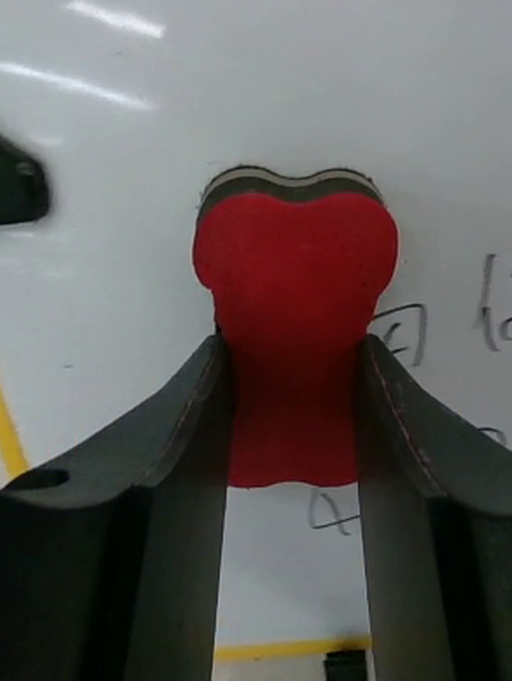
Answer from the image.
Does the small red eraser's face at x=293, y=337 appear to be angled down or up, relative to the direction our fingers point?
up
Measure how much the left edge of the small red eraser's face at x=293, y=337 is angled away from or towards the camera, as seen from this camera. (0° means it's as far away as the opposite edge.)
6 degrees towards
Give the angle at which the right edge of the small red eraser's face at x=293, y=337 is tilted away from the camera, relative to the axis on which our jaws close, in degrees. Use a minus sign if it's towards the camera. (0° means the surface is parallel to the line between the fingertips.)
6
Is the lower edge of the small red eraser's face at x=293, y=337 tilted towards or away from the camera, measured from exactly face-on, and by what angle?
35 degrees away
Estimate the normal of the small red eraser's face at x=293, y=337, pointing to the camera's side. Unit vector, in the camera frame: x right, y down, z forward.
(0.05, 0.57, -0.82)
